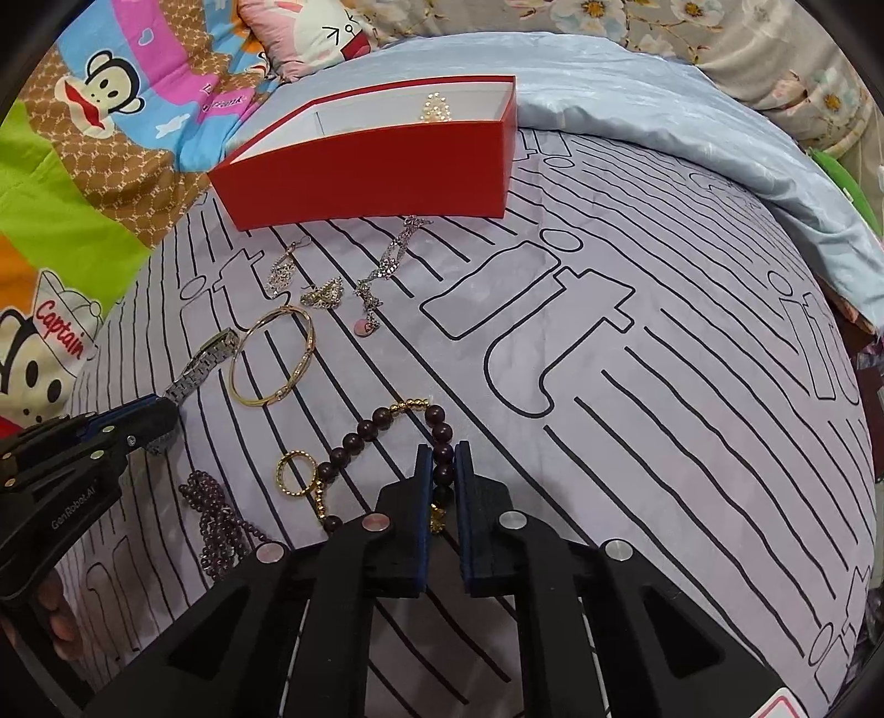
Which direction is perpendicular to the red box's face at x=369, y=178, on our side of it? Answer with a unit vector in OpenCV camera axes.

x=-0.21, y=0.84, z=-0.49

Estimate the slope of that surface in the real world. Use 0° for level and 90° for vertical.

90 degrees

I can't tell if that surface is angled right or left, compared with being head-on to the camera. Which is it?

left

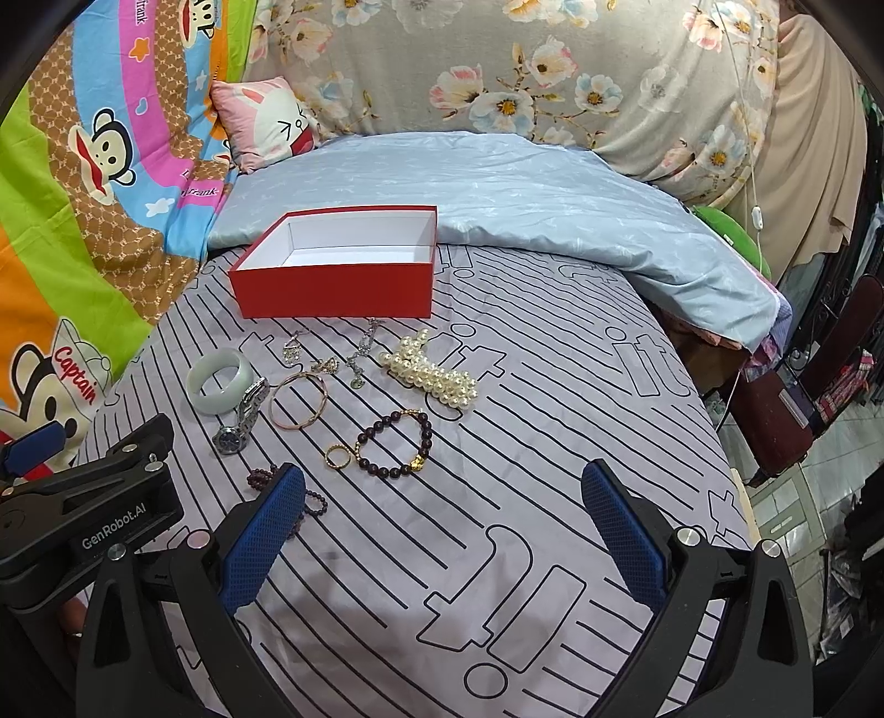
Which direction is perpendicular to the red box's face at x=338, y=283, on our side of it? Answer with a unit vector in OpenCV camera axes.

x=-0.02, y=0.70, z=-0.71

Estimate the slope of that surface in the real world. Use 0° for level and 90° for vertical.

90 degrees

